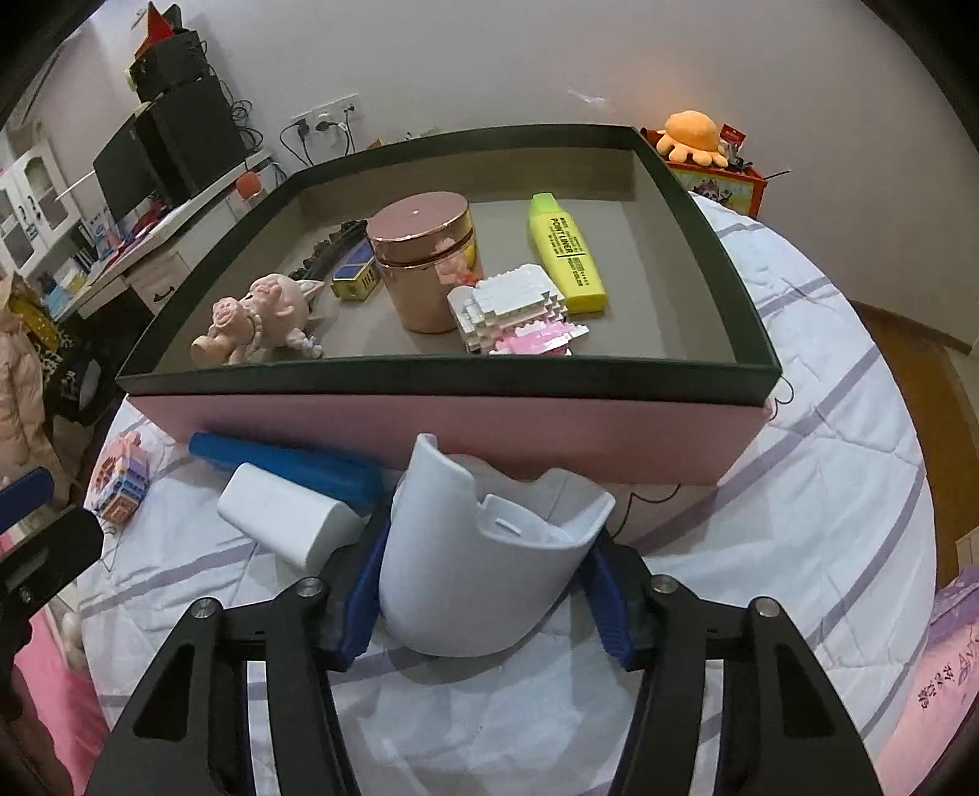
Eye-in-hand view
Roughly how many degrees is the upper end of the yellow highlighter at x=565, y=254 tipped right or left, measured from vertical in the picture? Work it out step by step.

Ends: upper x=534, y=194; lower x=594, y=316
Result: 26° left

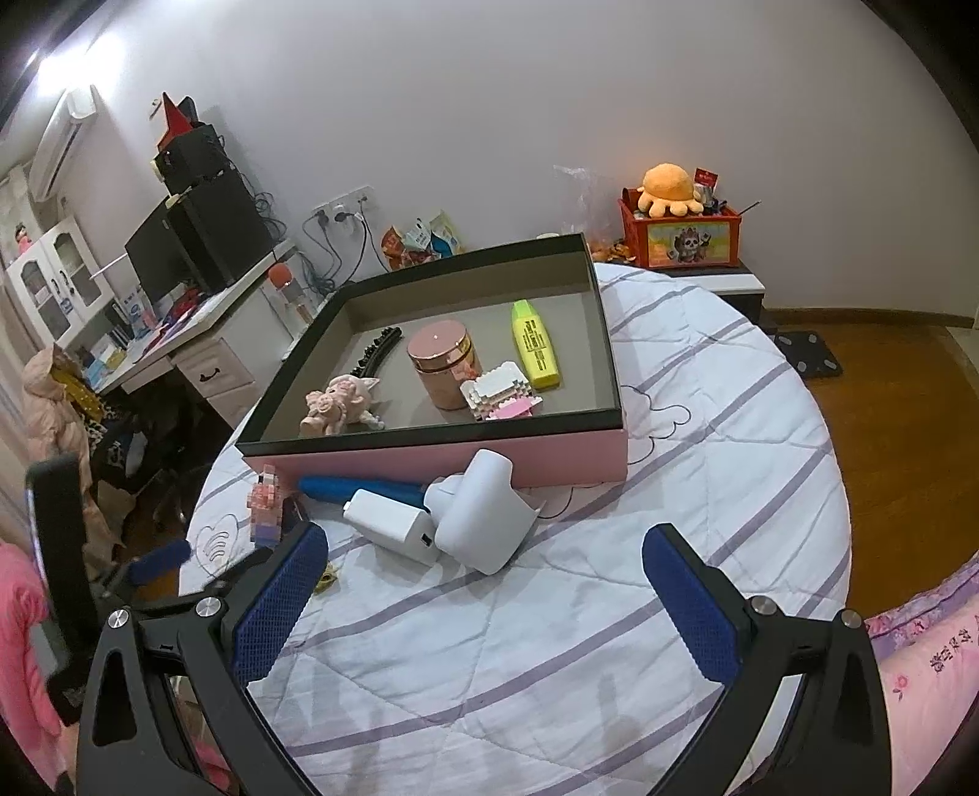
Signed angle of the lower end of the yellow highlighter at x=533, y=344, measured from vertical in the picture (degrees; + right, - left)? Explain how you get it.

Ends: lower x=548, y=388; upper x=518, y=300
Result: 19

